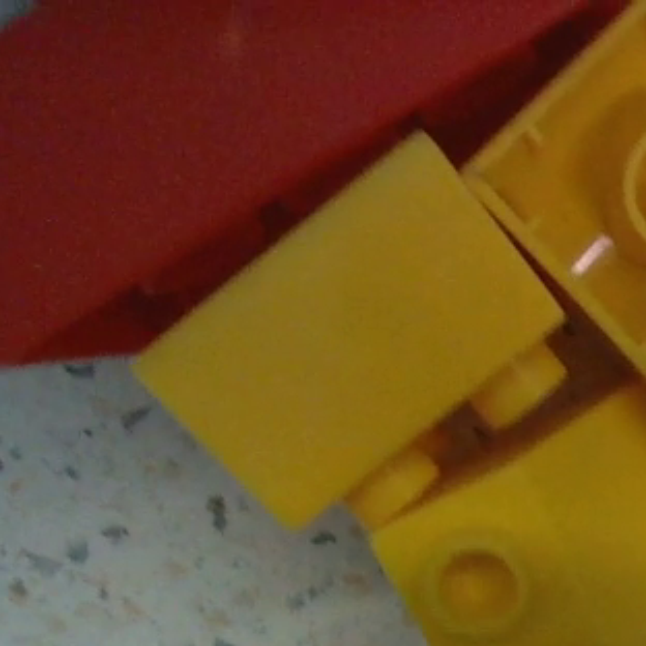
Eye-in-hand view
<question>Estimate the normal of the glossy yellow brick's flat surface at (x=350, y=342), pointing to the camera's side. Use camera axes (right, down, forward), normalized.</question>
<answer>[-0.21, 0.07, -0.97]</answer>
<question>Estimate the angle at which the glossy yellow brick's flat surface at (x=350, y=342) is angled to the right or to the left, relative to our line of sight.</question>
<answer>to the left by 11°</answer>
